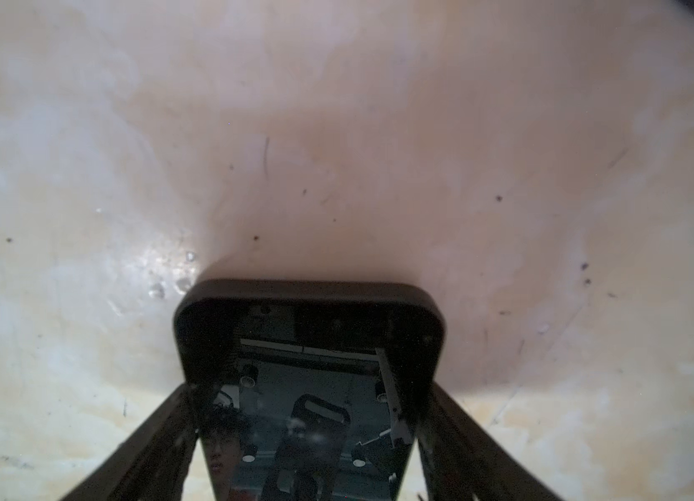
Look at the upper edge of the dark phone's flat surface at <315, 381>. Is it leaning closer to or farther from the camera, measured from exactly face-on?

closer

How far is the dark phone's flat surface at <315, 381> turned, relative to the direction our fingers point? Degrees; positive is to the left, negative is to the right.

2

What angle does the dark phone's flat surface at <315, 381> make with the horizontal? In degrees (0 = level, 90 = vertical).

1 degree

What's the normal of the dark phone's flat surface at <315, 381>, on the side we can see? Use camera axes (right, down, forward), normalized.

(0.11, 0.45, -0.88)

